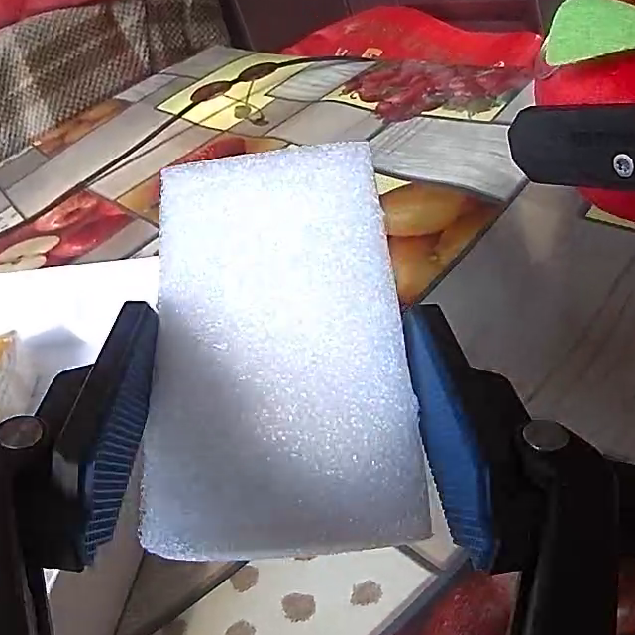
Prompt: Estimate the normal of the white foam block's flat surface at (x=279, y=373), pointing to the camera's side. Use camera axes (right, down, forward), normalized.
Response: x=-0.07, y=-0.43, z=-0.90

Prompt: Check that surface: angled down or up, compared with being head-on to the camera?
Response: up

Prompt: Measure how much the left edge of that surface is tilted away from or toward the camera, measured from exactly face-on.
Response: away by 7 deg

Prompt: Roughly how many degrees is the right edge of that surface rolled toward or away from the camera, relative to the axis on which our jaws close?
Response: toward by 8 deg

